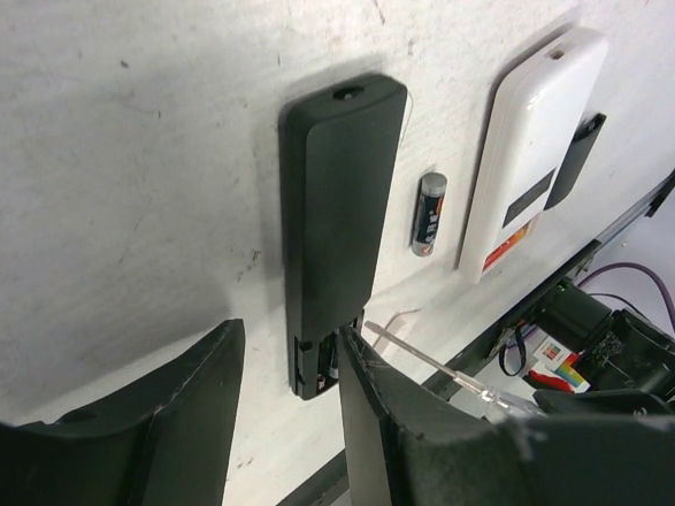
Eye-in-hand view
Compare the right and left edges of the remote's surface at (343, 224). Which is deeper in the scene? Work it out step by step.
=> Normal (right, down, forward): [0.67, 0.56, -0.49]
Result: right
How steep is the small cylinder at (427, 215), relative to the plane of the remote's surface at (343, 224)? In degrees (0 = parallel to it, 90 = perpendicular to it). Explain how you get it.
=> Ends: lower (420, 256); upper (435, 172)
Axis, upper to lower (right, down, forward): [0.02, 0.65, 0.76]
Other normal: [0.67, 0.56, -0.49]
Result: 0°
